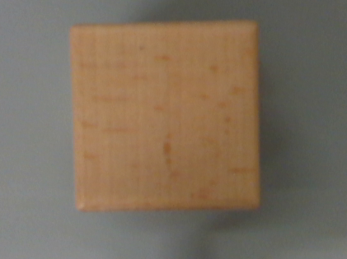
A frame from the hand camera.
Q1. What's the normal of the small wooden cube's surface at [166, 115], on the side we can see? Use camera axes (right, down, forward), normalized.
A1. (-0.03, 0.04, -1.00)

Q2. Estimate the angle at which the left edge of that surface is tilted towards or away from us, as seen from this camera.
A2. away from us by 3°

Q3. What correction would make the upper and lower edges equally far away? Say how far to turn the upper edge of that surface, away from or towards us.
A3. turn it away from us by 1°

